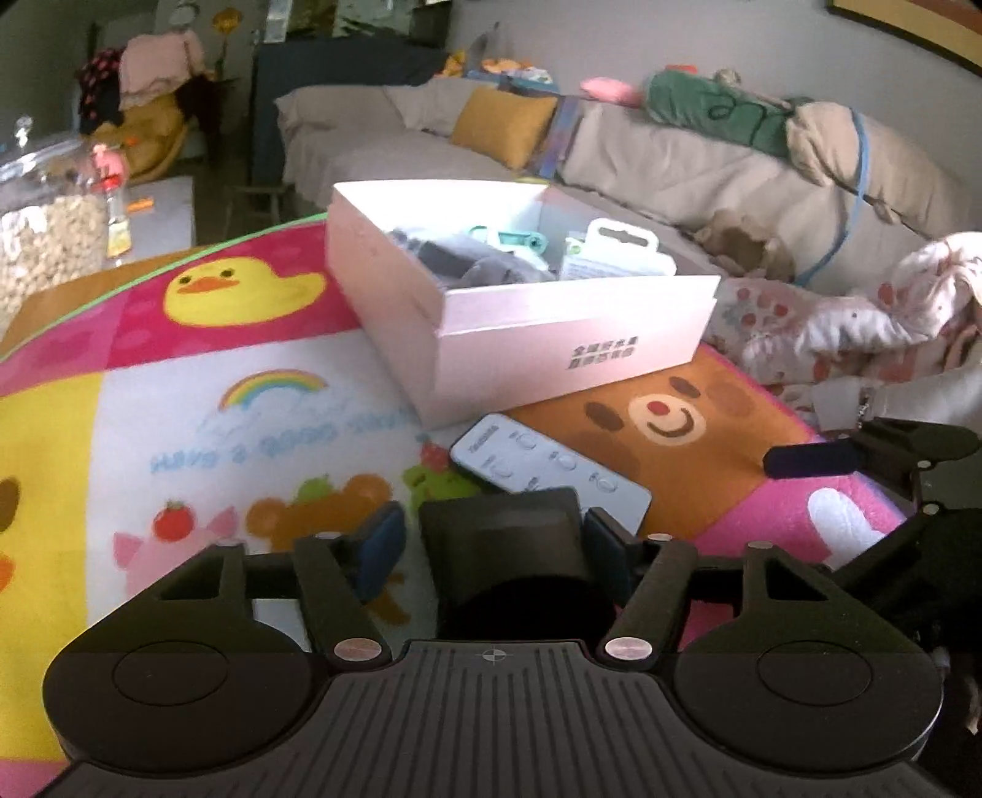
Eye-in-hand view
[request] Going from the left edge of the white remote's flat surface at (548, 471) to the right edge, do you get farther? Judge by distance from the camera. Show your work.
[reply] Normal (right, down, forward): (0.16, -0.76, -0.63)
Result: Yes.
